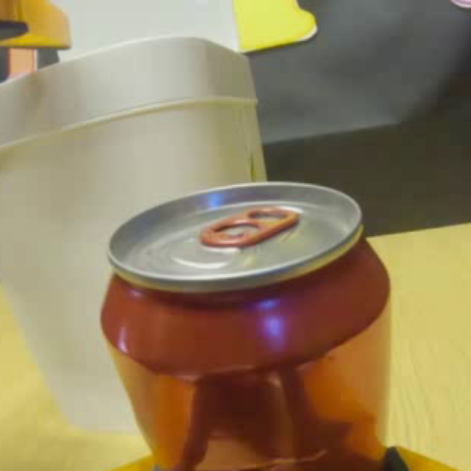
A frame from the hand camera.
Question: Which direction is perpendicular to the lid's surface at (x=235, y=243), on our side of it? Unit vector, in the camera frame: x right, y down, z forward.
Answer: (-0.15, -0.90, -0.41)

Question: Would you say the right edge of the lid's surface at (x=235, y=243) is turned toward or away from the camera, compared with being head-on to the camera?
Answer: toward

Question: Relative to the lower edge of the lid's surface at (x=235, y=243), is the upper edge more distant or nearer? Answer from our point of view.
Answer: more distant

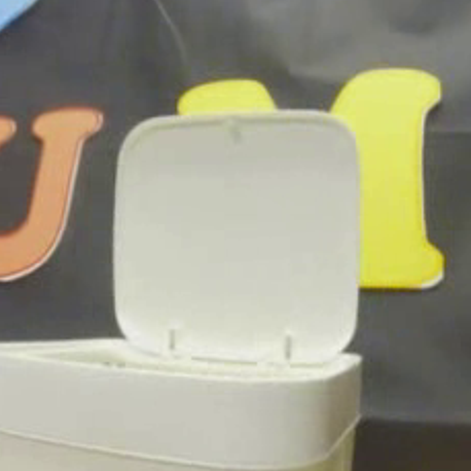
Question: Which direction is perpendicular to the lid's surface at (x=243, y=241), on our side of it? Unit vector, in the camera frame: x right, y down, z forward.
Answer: (-0.31, -0.10, -0.94)

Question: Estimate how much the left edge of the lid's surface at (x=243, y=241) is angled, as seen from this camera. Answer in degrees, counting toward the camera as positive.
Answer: -18

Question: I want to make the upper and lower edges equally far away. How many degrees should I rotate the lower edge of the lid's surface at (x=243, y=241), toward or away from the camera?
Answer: turn it away from the camera by 5 degrees

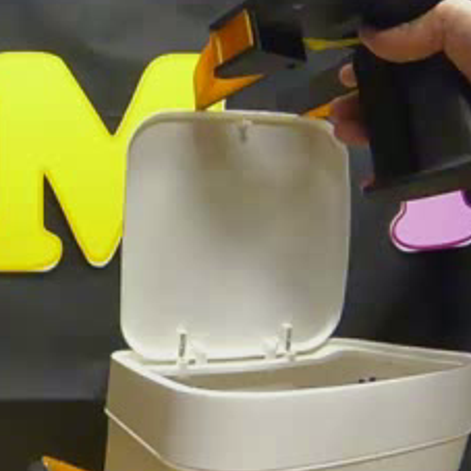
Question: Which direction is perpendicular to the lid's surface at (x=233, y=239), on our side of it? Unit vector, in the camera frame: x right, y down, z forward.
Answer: (0.42, 0.06, -0.90)

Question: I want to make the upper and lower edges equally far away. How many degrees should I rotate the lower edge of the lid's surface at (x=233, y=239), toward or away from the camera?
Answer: turn it toward the camera by 4 degrees

